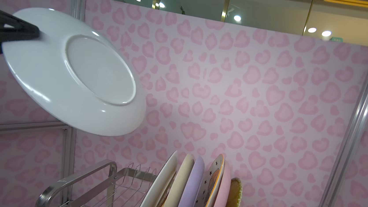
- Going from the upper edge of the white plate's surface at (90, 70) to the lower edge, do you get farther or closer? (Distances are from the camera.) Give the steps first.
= Normal (right, down, forward): (0.77, -0.42, -0.48)
Result: Closer.
